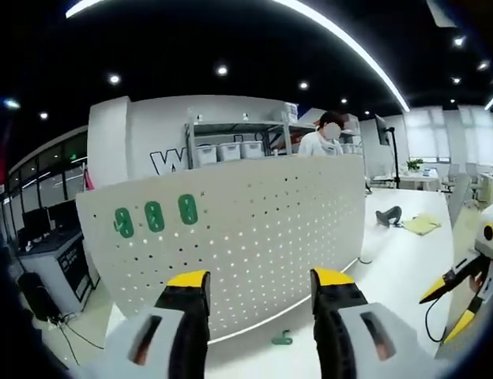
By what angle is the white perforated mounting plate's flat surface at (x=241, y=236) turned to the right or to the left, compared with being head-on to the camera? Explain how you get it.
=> Normal (right, down, forward): [0.42, 0.06, -0.91]
Result: Right by 24°
